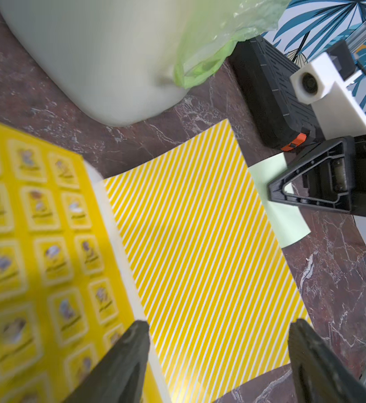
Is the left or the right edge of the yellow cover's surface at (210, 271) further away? left
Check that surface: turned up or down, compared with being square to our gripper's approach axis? up
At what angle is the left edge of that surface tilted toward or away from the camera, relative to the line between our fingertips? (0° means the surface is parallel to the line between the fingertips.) away by 6 deg
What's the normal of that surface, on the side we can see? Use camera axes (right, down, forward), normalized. (-0.26, -0.23, -0.94)
